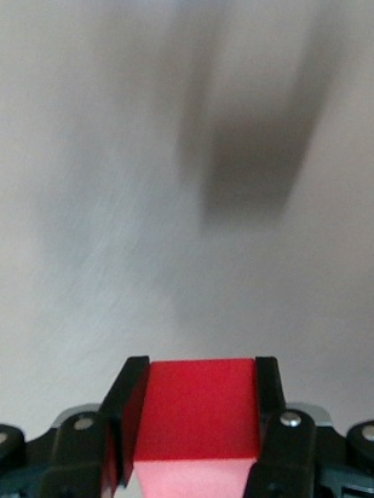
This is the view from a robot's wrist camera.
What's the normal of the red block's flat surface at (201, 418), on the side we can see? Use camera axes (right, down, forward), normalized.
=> (-0.12, -0.82, -0.56)
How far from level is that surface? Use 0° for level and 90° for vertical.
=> 88°
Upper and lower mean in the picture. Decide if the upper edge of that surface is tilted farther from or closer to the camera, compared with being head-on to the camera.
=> Farther from the camera
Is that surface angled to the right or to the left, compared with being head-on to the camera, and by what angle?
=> 8° to the left
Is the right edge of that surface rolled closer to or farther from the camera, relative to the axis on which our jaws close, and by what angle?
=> 3° closer to the camera
